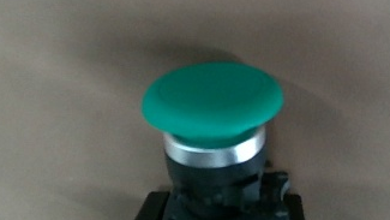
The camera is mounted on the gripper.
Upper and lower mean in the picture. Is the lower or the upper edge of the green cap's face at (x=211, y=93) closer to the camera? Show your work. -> Normal (right, down, forward): [-0.04, -0.78, -0.62]
Result: The lower edge
